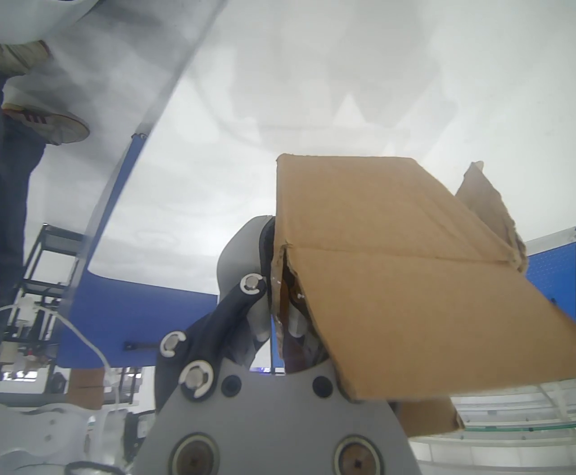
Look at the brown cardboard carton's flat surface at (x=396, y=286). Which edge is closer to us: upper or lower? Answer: The lower edge.
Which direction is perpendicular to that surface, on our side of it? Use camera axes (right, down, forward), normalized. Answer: [0.06, -0.66, -0.75]
